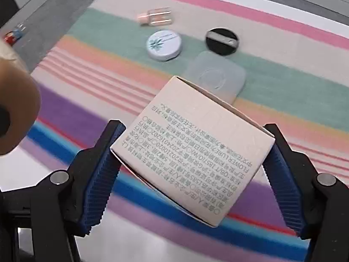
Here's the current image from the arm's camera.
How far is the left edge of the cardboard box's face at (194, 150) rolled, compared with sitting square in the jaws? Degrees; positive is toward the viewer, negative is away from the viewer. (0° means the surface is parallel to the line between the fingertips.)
-2
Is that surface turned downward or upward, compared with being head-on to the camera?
upward
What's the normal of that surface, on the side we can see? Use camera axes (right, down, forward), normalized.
[-0.08, -0.34, -0.94]
